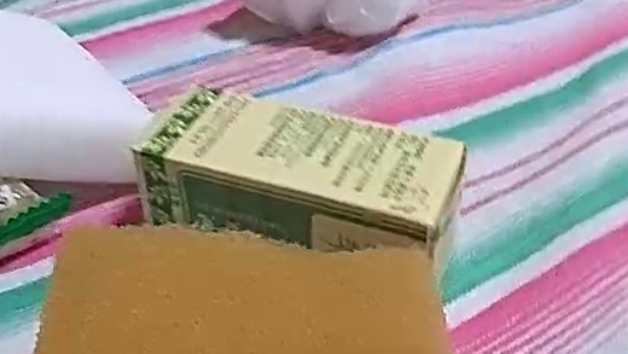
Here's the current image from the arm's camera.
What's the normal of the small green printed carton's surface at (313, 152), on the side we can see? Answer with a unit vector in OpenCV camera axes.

x=0.00, y=-0.76, z=-0.65

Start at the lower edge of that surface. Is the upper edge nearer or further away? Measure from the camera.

Further away.

